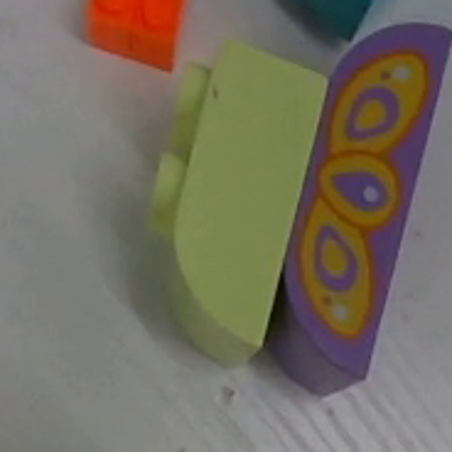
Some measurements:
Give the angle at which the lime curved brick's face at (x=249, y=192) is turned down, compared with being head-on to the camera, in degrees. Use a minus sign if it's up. -16
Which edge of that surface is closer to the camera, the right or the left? The left edge.
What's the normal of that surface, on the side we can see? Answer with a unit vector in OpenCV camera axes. x=0.11, y=-0.25, z=-0.96
